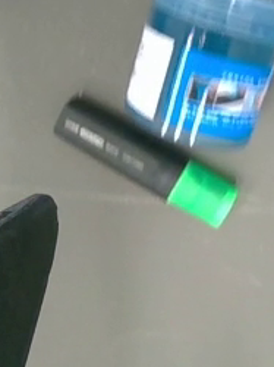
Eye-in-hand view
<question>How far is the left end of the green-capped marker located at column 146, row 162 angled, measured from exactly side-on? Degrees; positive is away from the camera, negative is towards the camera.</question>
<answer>3</answer>
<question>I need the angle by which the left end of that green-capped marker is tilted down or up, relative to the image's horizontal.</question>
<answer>30° up.</answer>
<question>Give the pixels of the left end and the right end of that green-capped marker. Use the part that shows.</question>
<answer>column 61, row 112 and column 229, row 210</answer>
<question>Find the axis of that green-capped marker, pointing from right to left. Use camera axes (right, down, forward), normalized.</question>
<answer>x=-0.86, y=-0.51, z=0.05</answer>
